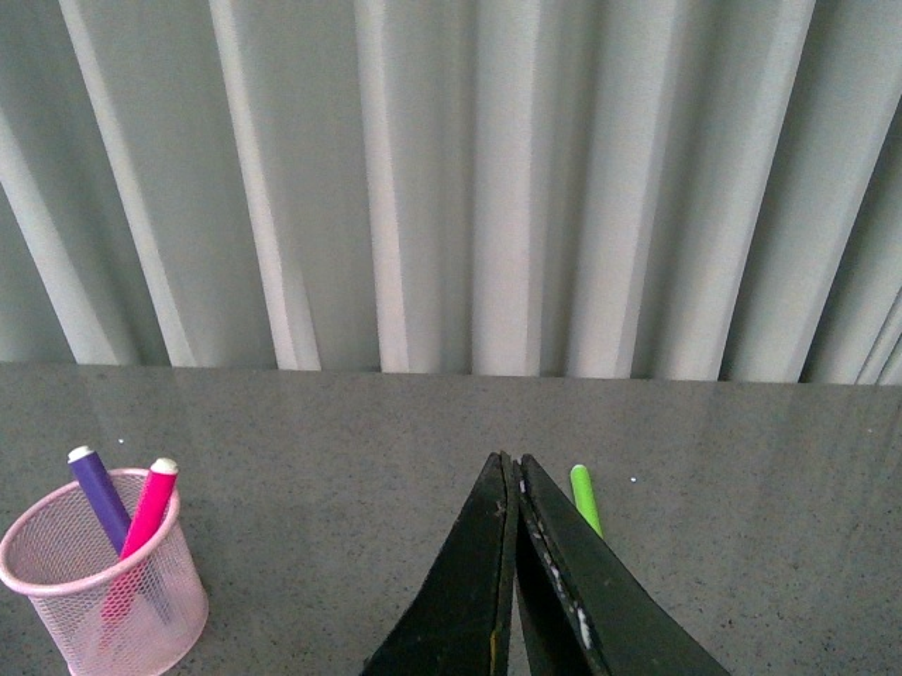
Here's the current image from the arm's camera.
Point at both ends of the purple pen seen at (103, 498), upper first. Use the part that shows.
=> (78, 447) and (128, 548)
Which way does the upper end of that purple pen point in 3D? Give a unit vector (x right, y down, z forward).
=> (-0.36, -0.92, -0.11)
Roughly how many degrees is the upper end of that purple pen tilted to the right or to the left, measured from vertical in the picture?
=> 26° left
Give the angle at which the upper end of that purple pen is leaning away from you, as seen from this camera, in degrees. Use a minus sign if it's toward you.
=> -7
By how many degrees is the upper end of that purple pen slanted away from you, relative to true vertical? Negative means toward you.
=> 29
